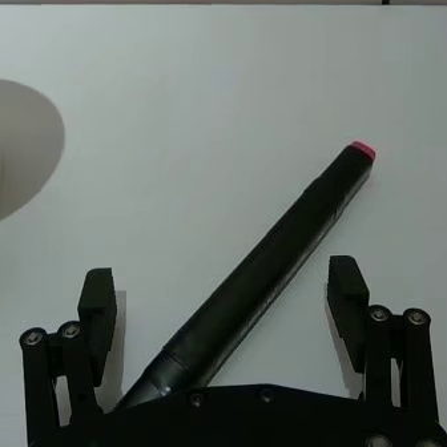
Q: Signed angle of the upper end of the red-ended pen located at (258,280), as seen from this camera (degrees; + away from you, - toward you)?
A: 29
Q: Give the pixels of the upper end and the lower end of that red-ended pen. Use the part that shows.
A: (371,148) and (133,424)
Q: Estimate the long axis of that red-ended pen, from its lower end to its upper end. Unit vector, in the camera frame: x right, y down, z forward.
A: [0.63, -0.62, 0.46]
